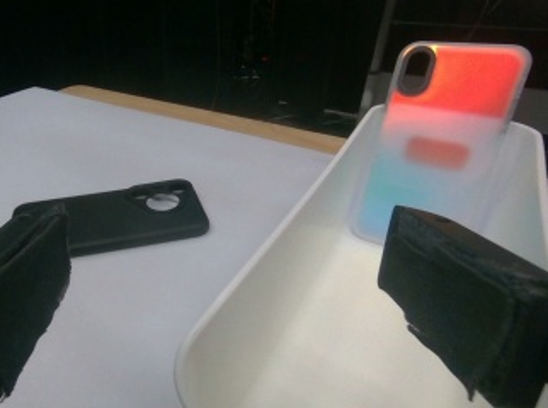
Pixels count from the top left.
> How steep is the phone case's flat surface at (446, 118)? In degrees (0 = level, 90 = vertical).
72°
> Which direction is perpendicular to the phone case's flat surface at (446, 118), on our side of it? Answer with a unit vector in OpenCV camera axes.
(-0.23, 0.23, -0.95)
